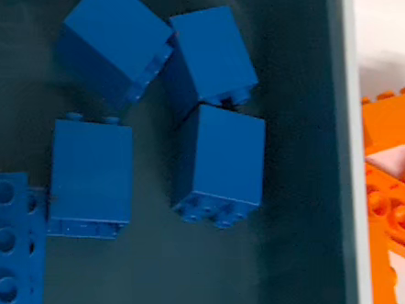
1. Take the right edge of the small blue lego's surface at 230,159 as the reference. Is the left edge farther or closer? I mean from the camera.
Closer.
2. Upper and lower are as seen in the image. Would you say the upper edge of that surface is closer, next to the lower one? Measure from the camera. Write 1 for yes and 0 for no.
0
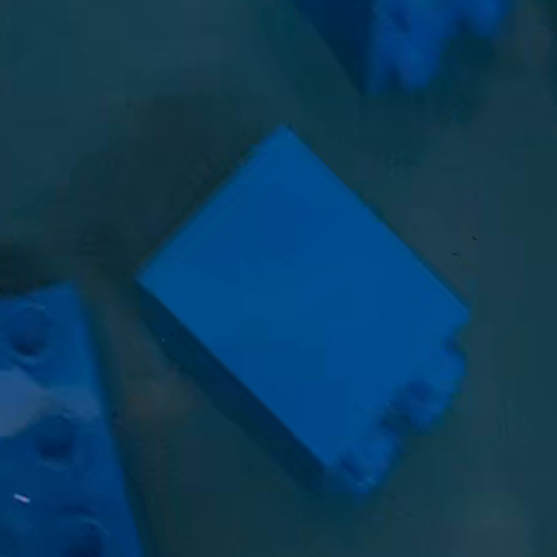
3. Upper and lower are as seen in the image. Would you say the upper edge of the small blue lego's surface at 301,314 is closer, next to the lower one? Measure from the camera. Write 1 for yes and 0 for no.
0
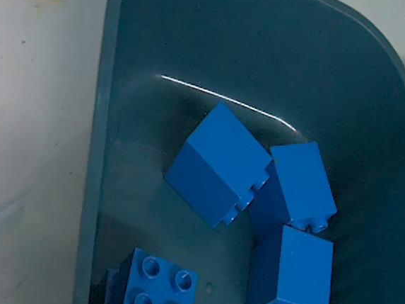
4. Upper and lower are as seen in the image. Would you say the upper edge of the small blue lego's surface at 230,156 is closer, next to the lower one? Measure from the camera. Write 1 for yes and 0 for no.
0
